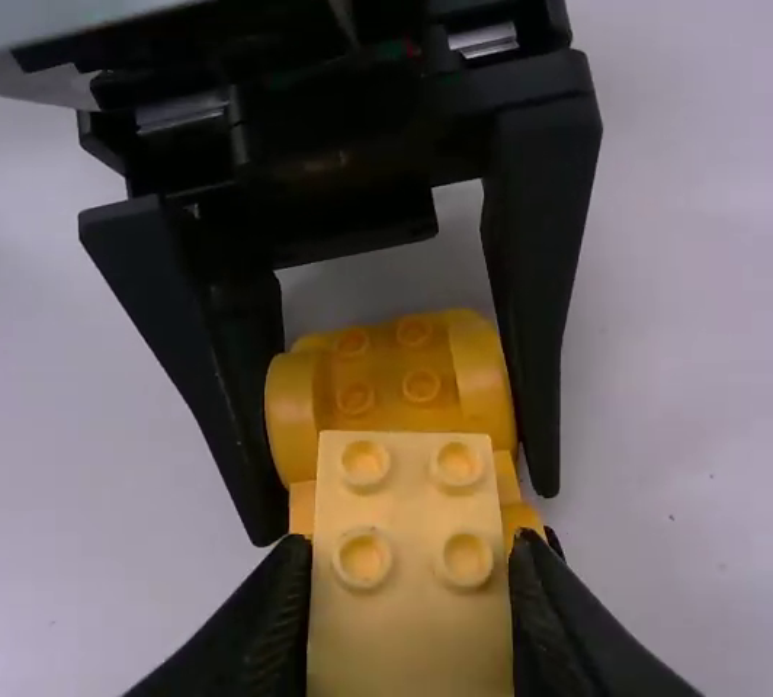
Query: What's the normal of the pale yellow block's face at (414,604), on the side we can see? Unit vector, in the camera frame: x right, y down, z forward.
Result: [0.01, -0.52, -0.85]
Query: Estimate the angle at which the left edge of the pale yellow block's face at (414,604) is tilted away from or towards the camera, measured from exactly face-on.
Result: 3 degrees towards the camera
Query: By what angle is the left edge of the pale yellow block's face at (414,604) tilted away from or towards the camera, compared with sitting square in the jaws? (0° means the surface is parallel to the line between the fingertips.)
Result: 3 degrees towards the camera
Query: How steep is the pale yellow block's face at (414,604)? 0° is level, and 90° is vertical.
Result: 11 degrees
